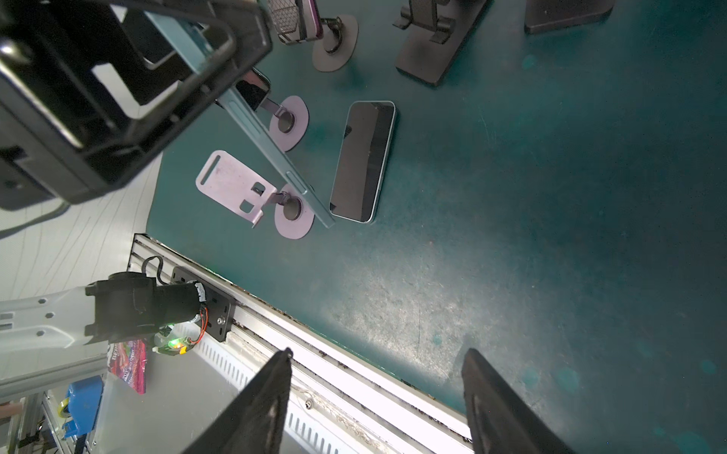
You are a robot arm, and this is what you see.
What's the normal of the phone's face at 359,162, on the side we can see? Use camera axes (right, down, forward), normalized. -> x=-0.52, y=-0.08, z=-0.85
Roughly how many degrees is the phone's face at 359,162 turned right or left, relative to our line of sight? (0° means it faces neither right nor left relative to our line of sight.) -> left by 34 degrees
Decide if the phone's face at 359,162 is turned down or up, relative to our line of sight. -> up
